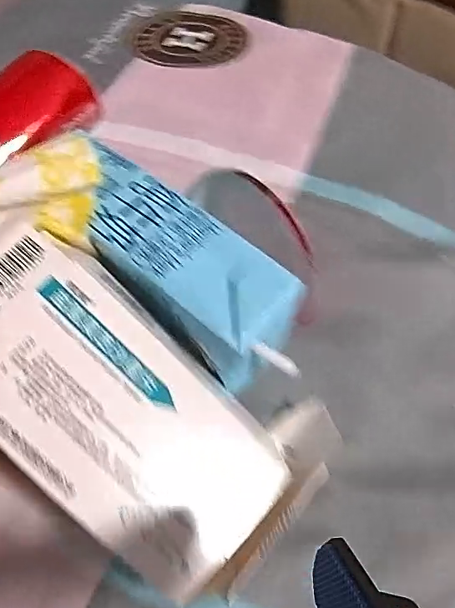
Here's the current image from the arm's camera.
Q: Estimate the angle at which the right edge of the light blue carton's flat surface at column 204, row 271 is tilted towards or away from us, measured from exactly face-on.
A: 5 deg away from us.
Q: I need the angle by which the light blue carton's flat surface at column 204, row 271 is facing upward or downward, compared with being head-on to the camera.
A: 31 deg upward.
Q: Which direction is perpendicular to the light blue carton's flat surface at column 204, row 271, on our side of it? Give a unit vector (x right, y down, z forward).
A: [0.12, -0.46, -0.88]
